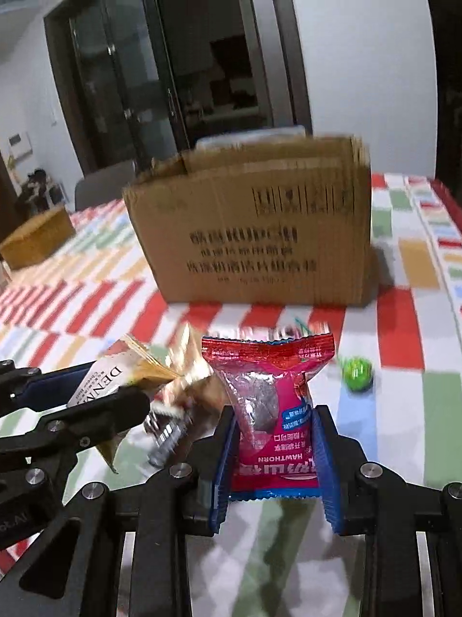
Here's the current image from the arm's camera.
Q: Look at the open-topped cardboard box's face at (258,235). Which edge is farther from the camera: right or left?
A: The left edge
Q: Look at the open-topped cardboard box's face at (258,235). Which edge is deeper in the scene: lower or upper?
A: The lower edge
